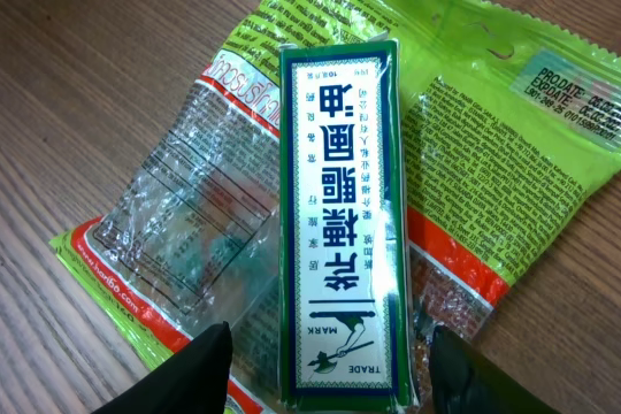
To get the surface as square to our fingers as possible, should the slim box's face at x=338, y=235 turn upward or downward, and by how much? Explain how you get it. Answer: Normal (right, down, forward): (-0.17, -0.11, -0.98)
Fingers: (0.06, -0.42, 0.91)
Result: Turn it 31 degrees down.
